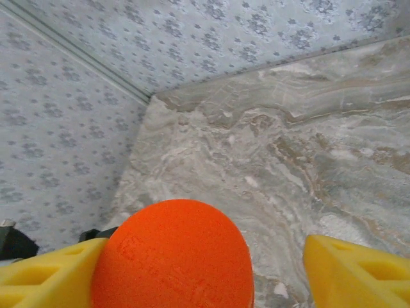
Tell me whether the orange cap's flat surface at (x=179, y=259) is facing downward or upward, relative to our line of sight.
Up.
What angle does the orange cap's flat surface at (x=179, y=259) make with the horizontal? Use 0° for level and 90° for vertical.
39°.
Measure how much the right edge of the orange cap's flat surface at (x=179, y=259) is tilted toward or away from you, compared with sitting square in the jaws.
Away by 2°.
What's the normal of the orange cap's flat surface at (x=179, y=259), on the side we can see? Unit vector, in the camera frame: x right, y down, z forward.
x=0.01, y=-0.59, z=-0.81
